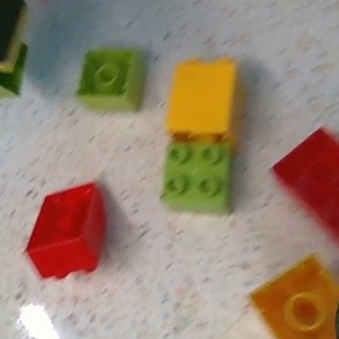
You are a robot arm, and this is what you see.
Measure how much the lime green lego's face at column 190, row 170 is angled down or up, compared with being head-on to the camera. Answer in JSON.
{"direction": "up", "degrees": 19}

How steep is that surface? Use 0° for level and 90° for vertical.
1°

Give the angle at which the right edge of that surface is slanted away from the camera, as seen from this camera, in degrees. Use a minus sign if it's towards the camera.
-14

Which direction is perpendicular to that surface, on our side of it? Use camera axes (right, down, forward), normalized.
x=-0.26, y=-0.31, z=-0.91

